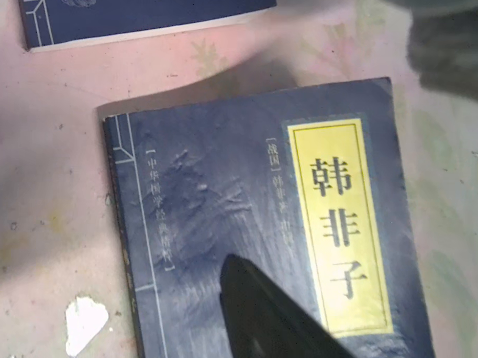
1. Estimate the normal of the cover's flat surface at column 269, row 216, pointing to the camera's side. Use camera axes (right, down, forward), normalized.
x=0.45, y=0.18, z=-0.88
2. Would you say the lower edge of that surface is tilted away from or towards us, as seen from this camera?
away from us
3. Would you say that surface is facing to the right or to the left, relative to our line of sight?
to the right
